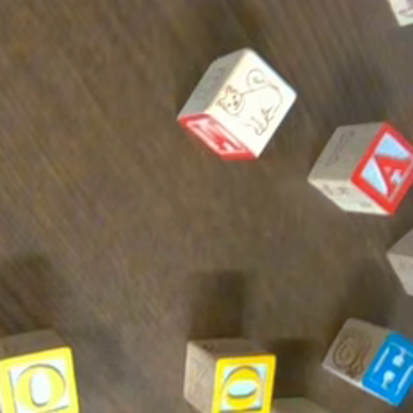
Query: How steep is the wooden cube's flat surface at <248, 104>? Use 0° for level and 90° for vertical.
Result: 1 deg
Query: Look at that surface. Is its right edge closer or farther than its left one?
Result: farther
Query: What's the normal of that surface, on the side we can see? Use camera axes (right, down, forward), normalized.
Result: x=0.45, y=0.05, z=-0.89
